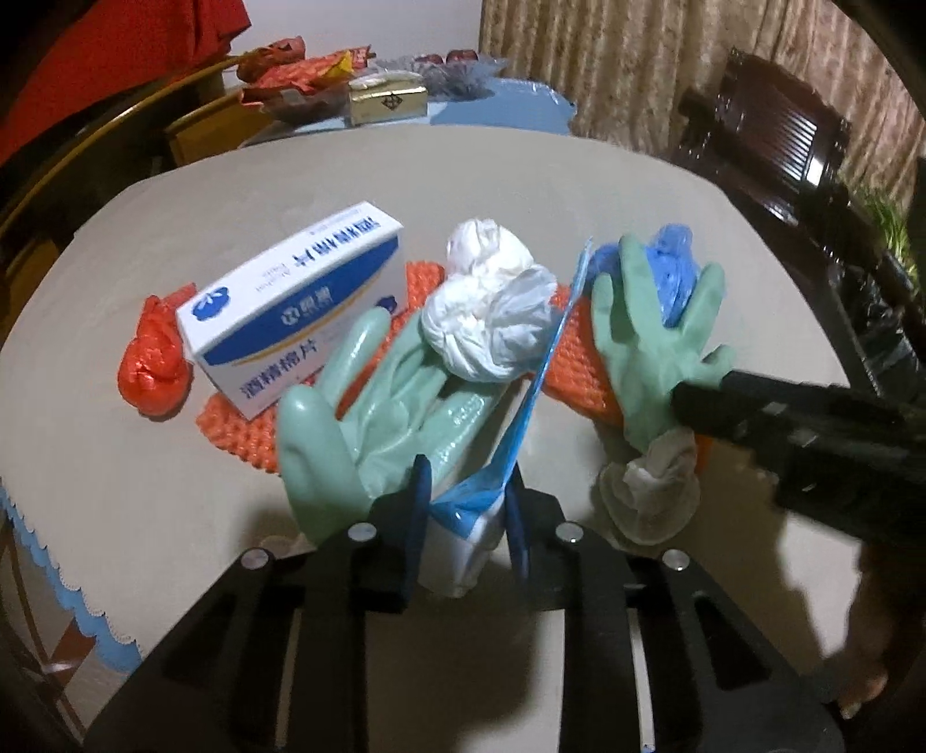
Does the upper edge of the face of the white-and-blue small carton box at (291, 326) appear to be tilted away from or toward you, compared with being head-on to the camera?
toward
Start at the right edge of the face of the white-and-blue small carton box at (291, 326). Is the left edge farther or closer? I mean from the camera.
closer
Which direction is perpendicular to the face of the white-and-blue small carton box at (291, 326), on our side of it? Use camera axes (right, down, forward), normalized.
[0.69, 0.62, -0.38]
